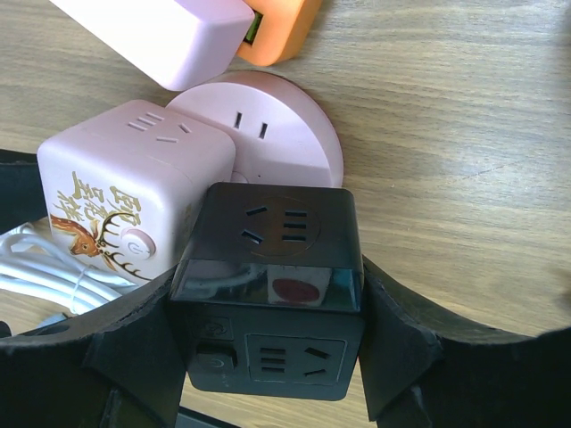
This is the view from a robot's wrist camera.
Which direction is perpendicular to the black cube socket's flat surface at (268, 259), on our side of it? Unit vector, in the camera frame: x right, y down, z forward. x=0.00, y=-0.73, z=-0.68
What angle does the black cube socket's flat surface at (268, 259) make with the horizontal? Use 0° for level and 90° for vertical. 79°
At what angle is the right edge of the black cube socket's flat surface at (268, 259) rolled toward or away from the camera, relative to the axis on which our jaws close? 1° away
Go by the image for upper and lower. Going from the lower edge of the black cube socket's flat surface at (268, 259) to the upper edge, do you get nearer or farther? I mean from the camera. farther
